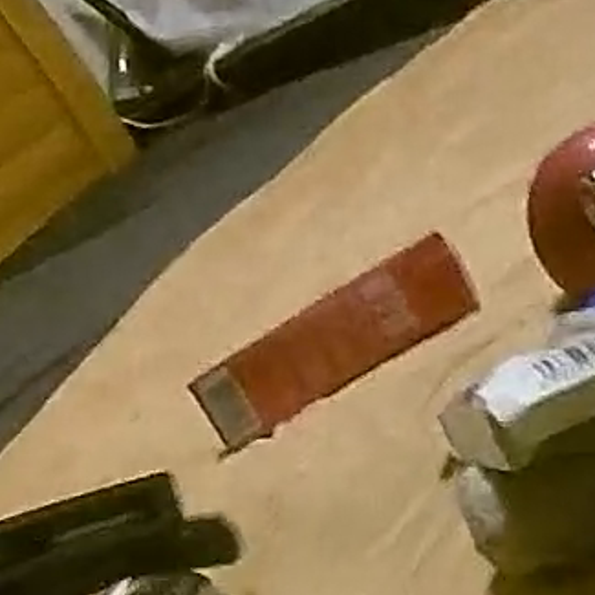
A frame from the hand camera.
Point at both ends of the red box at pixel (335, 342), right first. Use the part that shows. (464, 266) and (208, 424)
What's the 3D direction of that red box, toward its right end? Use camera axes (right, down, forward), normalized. (0.84, -0.51, -0.20)
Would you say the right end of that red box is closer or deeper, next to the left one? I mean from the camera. Closer.
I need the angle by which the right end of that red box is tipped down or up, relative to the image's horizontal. 32 degrees up.
